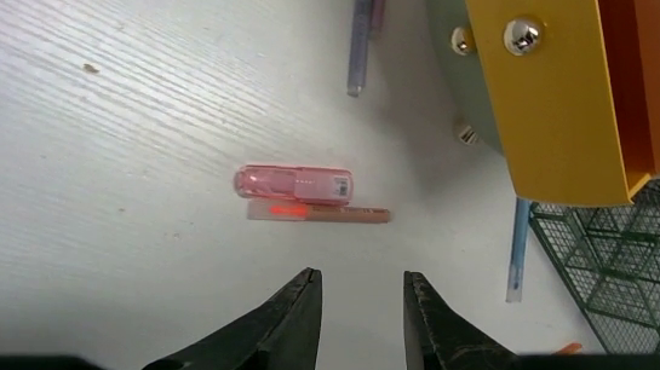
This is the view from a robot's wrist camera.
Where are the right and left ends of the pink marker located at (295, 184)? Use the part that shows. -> (352, 188) and (235, 180)
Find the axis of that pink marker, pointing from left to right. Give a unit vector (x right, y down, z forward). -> [0.90, 0.06, 0.43]
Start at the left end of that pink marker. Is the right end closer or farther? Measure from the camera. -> farther
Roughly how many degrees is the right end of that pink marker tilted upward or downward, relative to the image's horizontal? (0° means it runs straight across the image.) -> 4° down
